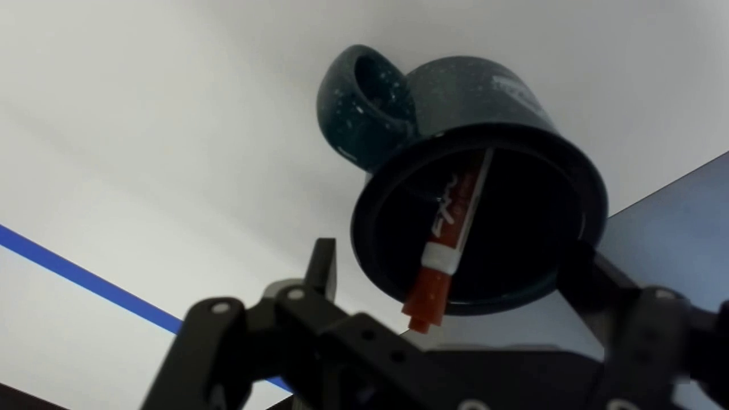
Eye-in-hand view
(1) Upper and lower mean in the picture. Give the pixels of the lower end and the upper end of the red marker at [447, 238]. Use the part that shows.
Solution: [416, 332] and [479, 145]
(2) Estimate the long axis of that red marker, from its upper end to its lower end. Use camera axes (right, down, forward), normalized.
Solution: x=-0.34, y=0.92, z=-0.16
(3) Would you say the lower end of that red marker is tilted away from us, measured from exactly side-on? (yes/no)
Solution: No
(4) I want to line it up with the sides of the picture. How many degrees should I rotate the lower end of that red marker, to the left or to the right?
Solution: Turn it to the right by 18 deg
